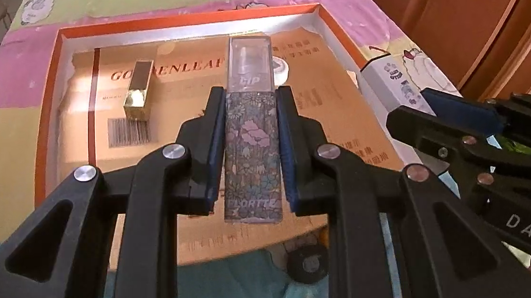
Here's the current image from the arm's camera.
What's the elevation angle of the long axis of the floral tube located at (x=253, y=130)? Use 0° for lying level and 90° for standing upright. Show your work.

Ends: lower (x=255, y=223); upper (x=252, y=35)
Axis, upper to lower (right, down, forward): (0.03, 0.97, -0.23)
Up: (0.15, -0.49, -0.86)
Result: 16°

